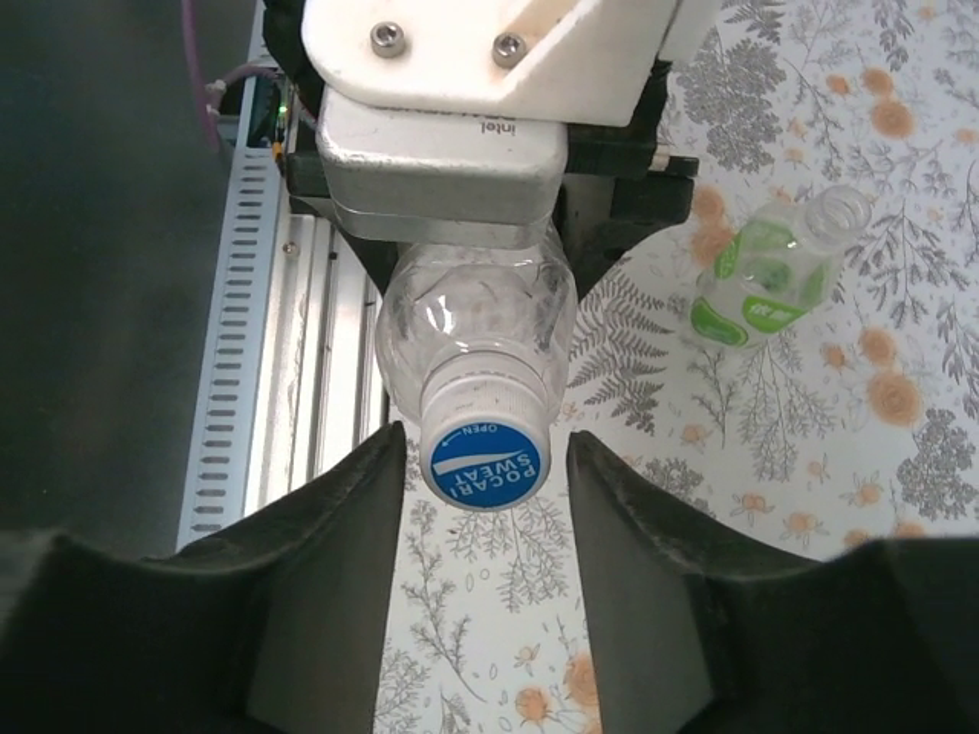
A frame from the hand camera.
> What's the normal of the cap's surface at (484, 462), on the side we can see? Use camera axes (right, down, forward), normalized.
(0.03, 0.49, -0.87)
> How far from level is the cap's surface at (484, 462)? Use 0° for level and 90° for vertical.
46°
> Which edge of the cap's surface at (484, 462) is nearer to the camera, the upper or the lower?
upper
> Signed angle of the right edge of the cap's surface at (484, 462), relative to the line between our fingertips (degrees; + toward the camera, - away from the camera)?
-2
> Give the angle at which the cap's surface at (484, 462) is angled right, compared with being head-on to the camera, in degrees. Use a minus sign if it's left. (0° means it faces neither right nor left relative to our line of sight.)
2
